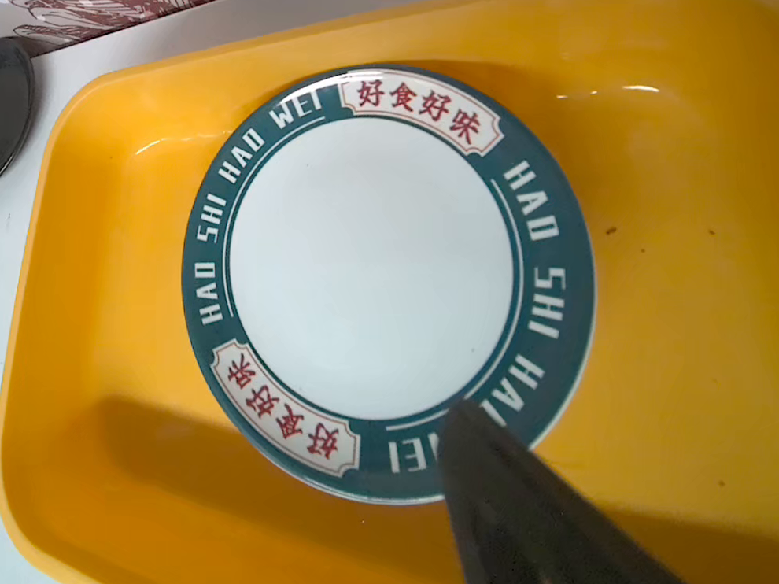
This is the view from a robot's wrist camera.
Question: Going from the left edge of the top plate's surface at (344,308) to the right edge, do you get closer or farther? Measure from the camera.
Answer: closer

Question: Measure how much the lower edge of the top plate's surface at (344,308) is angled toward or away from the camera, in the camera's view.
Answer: toward by 7 degrees

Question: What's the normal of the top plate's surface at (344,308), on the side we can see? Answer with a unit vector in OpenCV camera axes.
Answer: x=-0.16, y=-0.14, z=-0.98

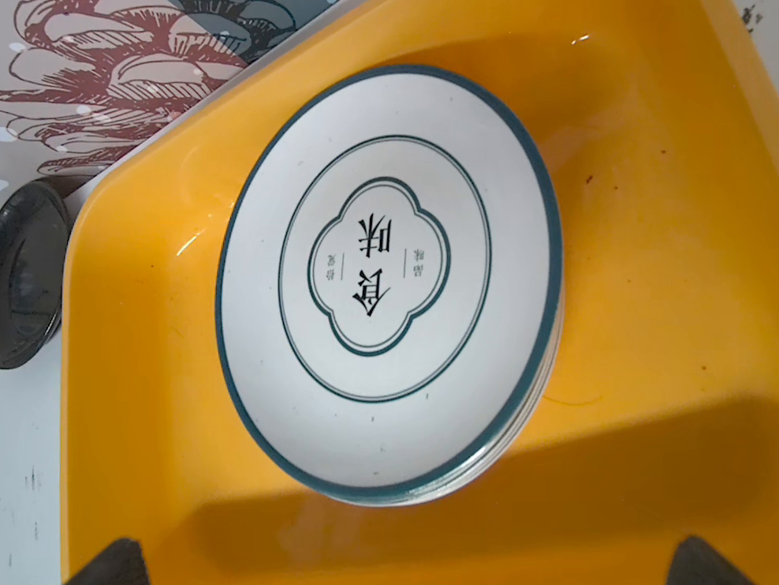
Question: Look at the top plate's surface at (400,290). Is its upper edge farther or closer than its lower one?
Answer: farther

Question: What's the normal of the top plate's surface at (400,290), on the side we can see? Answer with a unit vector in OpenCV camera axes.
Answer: x=-0.55, y=-0.15, z=-0.82

